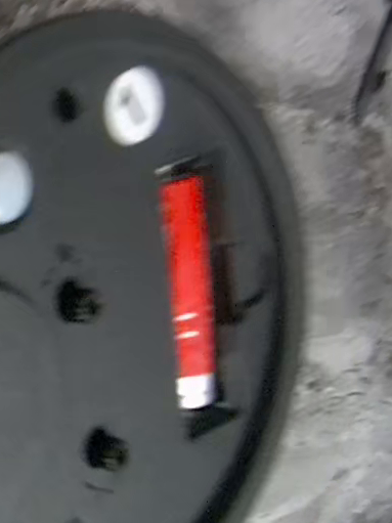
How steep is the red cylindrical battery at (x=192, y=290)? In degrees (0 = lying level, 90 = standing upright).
1°

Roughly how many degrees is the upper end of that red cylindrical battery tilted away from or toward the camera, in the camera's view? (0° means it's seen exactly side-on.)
14° toward

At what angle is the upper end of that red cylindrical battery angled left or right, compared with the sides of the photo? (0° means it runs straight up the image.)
4° left

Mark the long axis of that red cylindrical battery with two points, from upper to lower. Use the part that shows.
(x=183, y=171) and (x=200, y=411)

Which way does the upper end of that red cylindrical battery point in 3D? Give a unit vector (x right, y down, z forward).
x=-0.07, y=-0.98, z=-0.20

